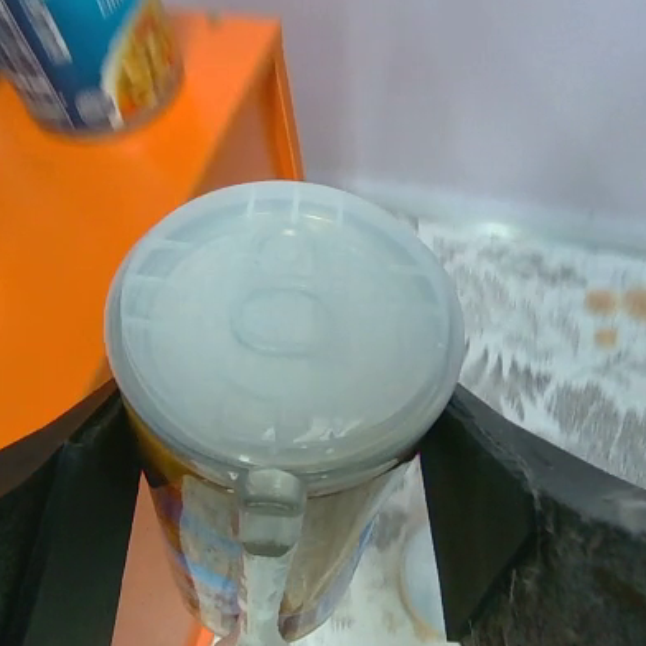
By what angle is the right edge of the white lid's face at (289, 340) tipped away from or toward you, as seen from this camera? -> 2 degrees away from me
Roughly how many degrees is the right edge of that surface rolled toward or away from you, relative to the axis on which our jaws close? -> 2 degrees away from me
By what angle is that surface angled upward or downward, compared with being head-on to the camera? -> 30 degrees upward
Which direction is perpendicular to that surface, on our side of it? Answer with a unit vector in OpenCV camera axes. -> x=0.08, y=-0.53, z=-0.85
